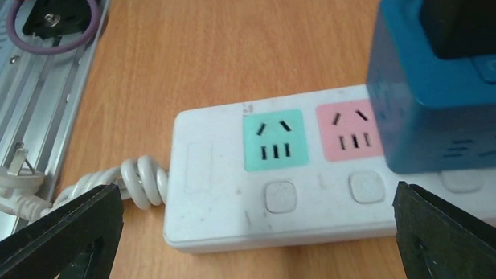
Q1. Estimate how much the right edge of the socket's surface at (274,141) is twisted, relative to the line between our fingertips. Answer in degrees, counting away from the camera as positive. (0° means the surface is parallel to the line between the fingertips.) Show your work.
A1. Normal (right, down, forward): [-0.20, -0.42, -0.89]
Line between the fingertips: [1.00, 0.00, -0.03]
Result: -10

